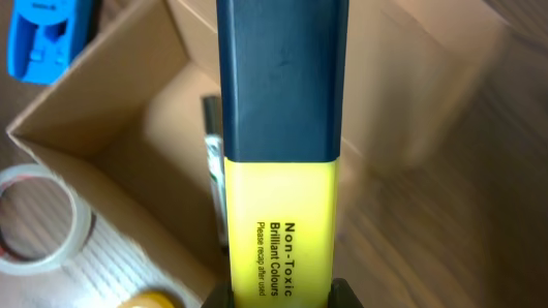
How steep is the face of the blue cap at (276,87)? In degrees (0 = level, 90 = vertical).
22°
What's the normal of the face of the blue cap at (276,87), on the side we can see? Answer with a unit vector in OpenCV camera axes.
[-0.01, 0.20, -0.98]
